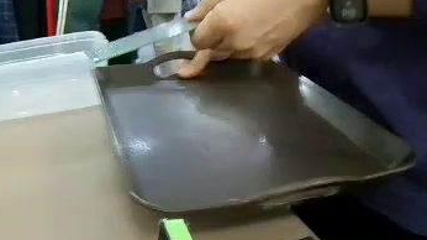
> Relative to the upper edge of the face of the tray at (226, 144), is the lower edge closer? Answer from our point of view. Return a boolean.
true
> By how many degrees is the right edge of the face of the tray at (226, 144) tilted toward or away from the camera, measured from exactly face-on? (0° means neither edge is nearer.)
0°
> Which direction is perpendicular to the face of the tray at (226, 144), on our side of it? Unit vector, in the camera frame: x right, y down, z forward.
(-0.02, -0.91, -0.42)
